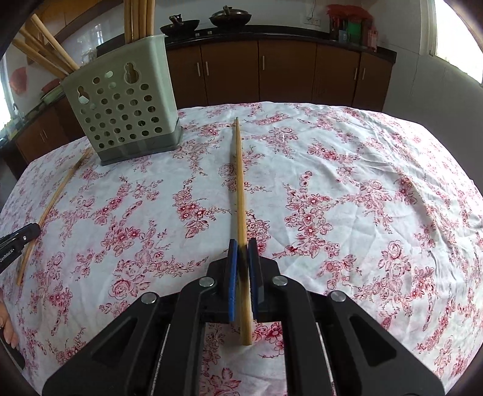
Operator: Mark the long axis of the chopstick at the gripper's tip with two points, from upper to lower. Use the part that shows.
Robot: [237, 117] and [247, 345]
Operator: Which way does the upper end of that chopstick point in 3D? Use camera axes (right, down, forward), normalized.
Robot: (-0.03, -0.77, 0.64)
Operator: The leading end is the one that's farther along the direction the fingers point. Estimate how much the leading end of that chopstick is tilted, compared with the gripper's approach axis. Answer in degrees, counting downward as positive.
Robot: -35
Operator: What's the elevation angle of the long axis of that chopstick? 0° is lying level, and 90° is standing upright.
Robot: 1 degree
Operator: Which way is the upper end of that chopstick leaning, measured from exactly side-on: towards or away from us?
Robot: Away
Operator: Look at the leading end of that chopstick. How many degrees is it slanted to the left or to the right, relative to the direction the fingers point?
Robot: Left by 3 degrees
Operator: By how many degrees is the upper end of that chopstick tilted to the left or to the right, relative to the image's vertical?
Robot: Left by 2 degrees
